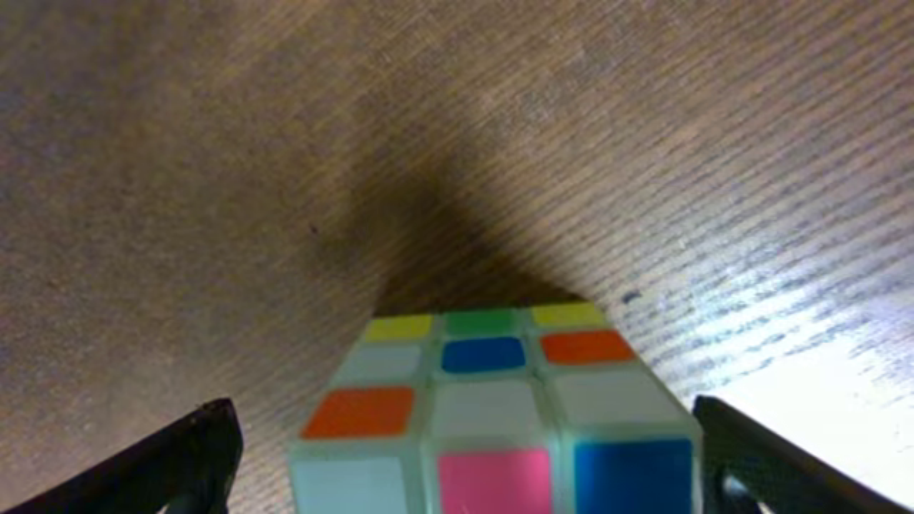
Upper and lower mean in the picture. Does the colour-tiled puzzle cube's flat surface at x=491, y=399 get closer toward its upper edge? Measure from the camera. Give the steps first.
Normal (right, down, forward): x=-0.08, y=-0.97, z=-0.21
Result: no
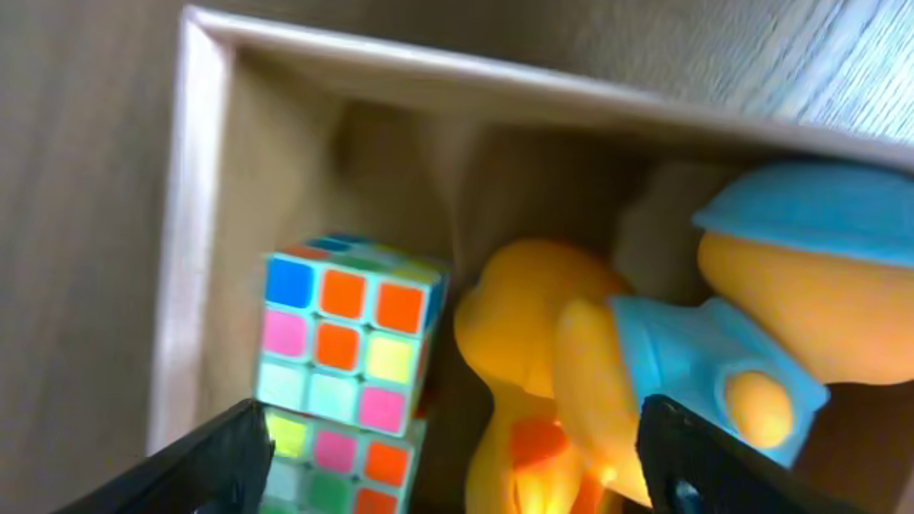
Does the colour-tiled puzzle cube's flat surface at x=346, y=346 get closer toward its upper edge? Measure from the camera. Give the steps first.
Normal (right, down, forward): x=-0.13, y=0.16, z=-0.98
Result: yes
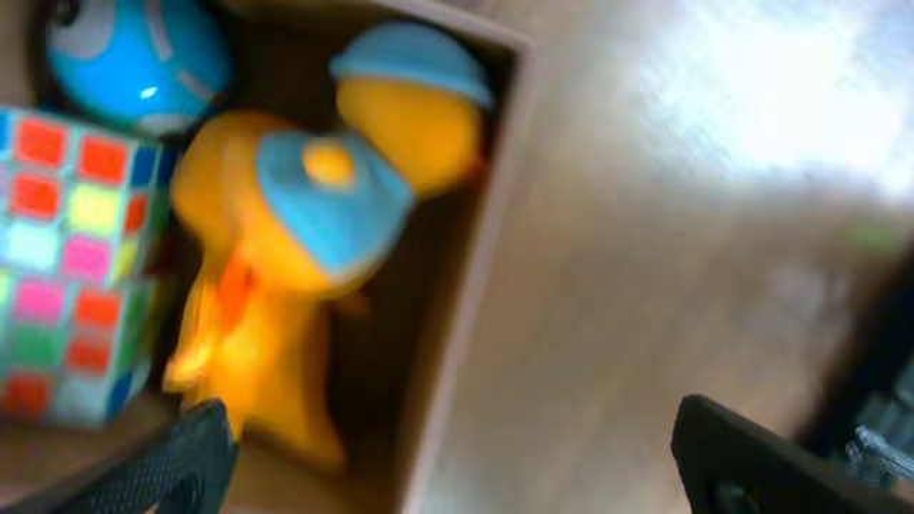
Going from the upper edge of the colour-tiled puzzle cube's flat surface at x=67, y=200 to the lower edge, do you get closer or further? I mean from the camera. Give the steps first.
Normal (right, down, forward): x=0.17, y=0.22, z=-0.96
Result: further
